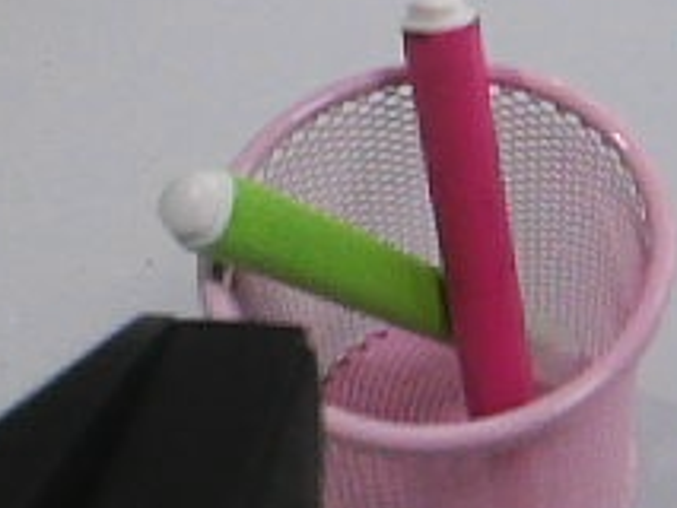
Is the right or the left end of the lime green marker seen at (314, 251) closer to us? Left
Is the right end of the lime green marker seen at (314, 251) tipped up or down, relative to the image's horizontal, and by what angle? Down by 22°
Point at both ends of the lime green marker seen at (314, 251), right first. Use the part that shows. (460, 309) and (163, 191)
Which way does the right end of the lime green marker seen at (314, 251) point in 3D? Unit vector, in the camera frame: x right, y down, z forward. [0.61, 0.25, 0.75]
